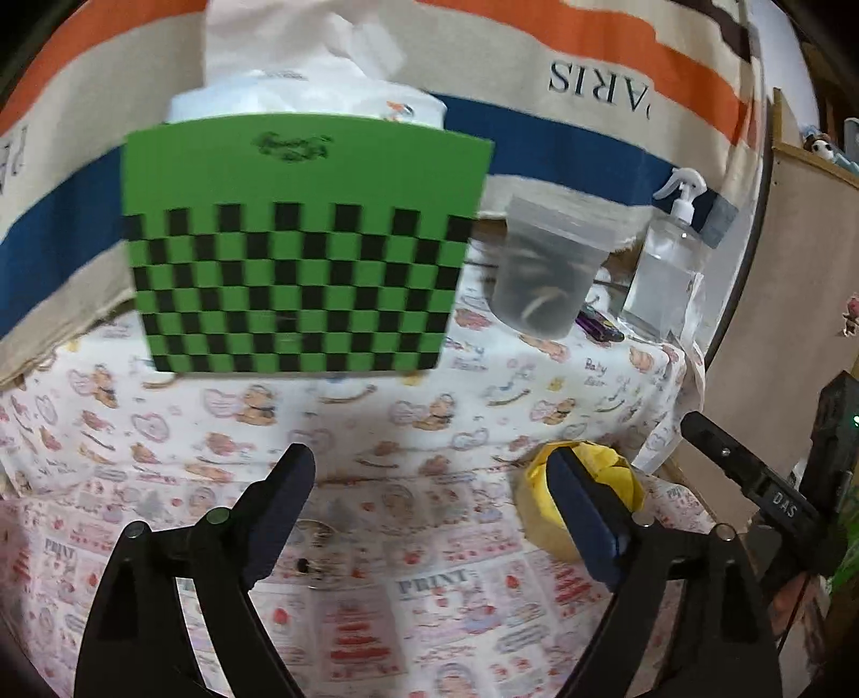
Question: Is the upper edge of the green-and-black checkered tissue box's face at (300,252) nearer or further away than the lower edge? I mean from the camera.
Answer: nearer

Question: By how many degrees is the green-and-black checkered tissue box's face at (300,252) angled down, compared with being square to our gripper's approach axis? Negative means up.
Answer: 23

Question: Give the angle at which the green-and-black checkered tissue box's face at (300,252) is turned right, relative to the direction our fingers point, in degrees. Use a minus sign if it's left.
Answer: 16

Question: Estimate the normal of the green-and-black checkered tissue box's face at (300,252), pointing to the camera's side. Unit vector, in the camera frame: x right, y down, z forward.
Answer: x=0.27, y=0.58, z=-0.77

